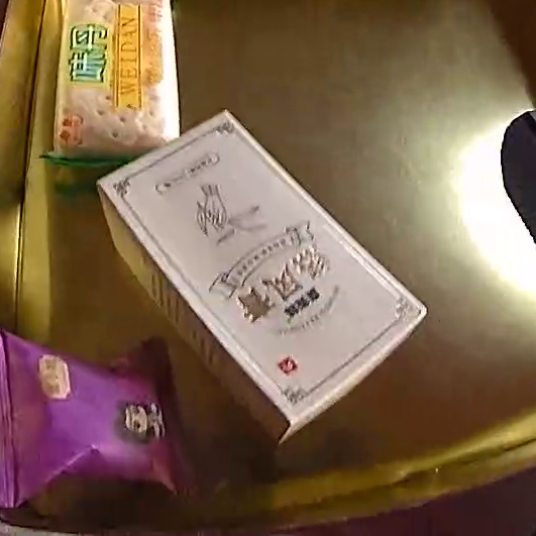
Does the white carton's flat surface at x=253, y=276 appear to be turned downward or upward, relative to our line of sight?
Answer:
Upward.
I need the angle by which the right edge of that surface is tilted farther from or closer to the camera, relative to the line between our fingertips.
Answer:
Farther from the camera by 1 deg.
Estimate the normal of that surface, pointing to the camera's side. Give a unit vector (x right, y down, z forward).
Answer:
x=0.06, y=-0.36, z=-0.93
